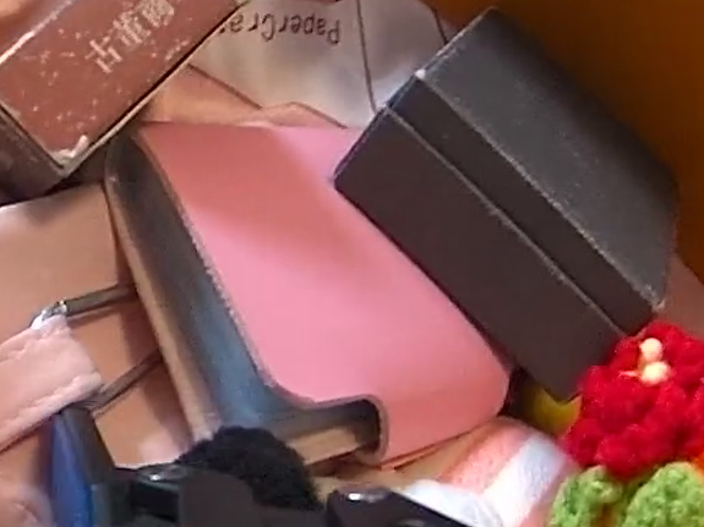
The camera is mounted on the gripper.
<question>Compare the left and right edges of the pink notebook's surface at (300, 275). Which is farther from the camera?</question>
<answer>the right edge</answer>
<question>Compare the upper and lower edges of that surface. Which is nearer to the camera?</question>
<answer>the lower edge</answer>
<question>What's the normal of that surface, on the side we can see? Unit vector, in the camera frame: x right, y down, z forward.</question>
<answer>(0.54, -0.58, -0.61)</answer>
